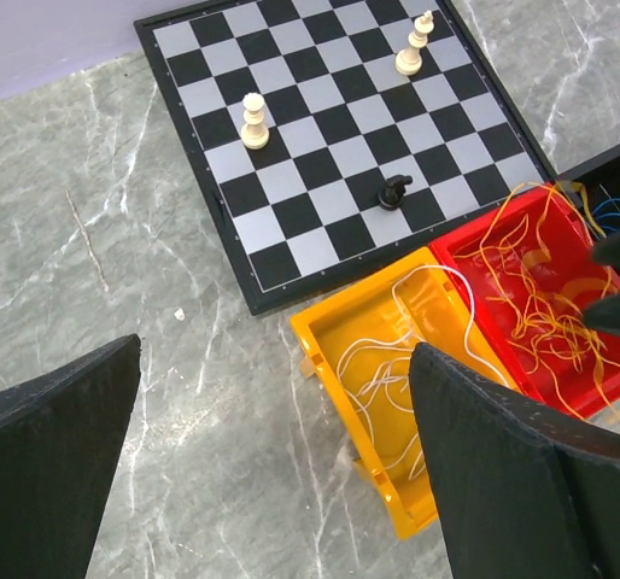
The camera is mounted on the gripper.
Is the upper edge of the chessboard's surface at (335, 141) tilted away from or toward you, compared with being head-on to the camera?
away
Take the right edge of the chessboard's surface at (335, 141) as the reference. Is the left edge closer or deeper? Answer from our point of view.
closer
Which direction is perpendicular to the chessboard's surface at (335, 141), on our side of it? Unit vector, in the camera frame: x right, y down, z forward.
(0.10, -0.27, -0.96)
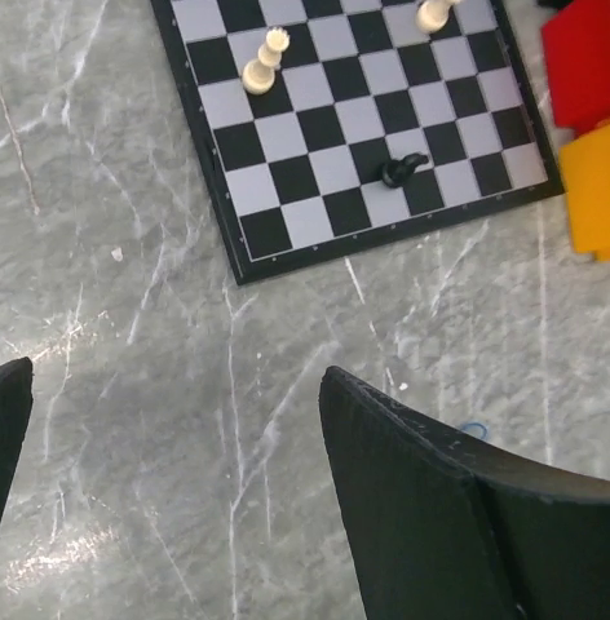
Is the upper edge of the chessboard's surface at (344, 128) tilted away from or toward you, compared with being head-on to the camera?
away
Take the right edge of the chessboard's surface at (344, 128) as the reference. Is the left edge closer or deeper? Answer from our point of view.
closer
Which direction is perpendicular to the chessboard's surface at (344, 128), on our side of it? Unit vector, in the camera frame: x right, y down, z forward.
(0.39, -0.10, -0.92)
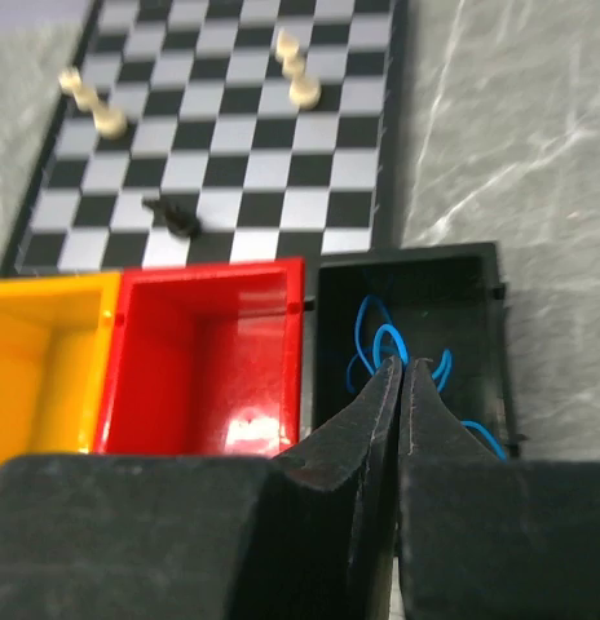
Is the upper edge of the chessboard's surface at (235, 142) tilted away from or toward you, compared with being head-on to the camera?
away
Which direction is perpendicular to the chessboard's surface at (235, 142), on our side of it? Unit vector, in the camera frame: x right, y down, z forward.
(-0.31, -0.32, -0.89)
